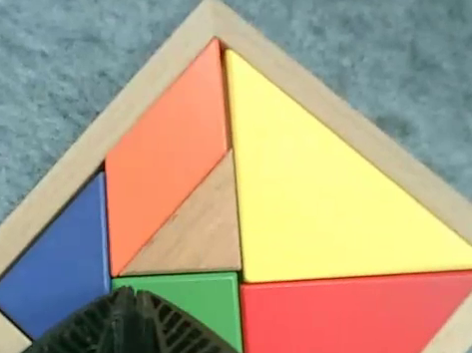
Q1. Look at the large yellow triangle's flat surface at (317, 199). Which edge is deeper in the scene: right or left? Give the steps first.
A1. Normal (right, down, forward): x=0.15, y=-0.20, z=-0.97
Result: Right

